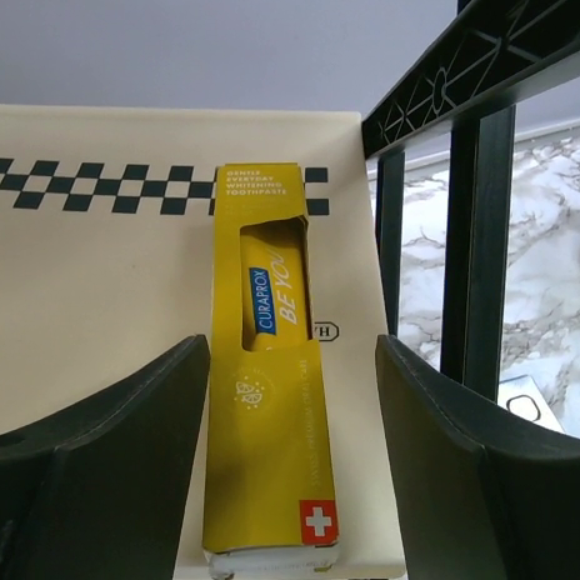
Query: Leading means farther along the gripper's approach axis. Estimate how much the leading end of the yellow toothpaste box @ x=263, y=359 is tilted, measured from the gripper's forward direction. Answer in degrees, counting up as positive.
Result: 0
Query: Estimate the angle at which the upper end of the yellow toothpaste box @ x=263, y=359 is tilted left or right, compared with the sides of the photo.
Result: 2° left
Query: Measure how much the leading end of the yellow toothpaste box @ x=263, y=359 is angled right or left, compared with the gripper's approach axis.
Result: 5° left
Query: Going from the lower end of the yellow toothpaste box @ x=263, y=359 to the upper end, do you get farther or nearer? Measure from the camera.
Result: farther
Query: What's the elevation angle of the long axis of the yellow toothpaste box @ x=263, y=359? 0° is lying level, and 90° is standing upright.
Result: 3°
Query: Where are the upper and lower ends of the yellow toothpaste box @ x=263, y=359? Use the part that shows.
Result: x=255, y=164 and x=272, y=577
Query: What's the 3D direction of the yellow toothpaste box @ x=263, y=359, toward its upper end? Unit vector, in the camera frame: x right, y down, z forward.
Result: [-0.07, -0.76, 0.64]
